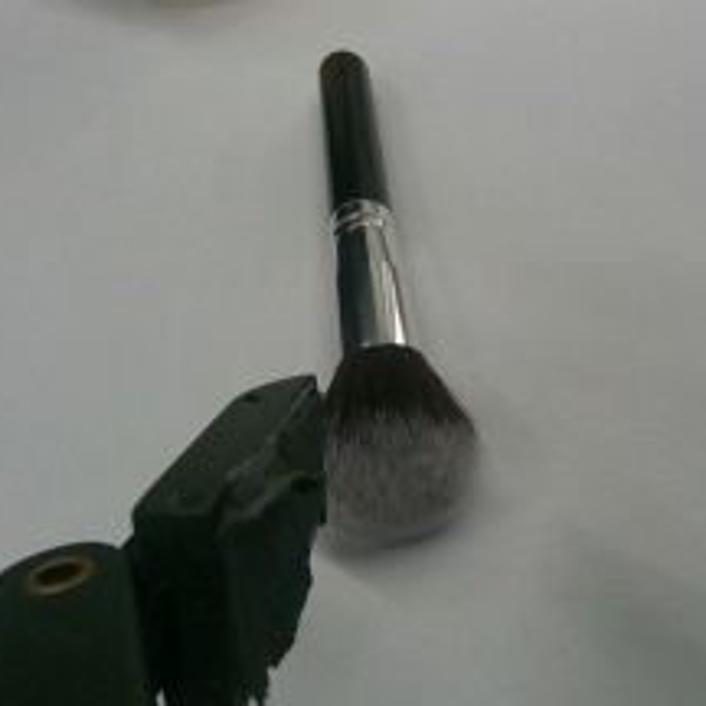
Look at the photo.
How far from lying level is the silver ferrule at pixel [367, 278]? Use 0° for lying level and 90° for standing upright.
5 degrees
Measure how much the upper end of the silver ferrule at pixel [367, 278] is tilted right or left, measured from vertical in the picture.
6 degrees left
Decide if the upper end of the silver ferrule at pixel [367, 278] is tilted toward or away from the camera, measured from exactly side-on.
away
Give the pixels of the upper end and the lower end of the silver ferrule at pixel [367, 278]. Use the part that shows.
[359, 201] and [375, 351]
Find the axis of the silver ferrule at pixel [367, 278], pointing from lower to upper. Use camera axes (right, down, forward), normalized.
(-0.05, -0.74, 0.67)
